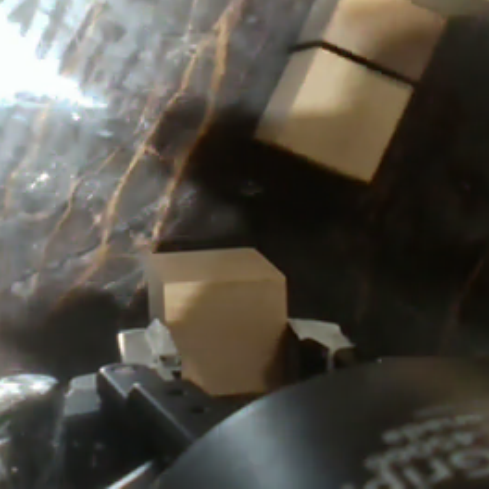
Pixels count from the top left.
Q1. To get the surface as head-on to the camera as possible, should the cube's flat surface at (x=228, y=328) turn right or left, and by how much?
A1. turn it left by 13°

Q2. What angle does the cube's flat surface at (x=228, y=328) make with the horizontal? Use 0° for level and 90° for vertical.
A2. 8°

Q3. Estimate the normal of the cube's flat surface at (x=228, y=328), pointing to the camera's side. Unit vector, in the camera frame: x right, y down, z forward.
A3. (0.25, 0.05, -0.97)

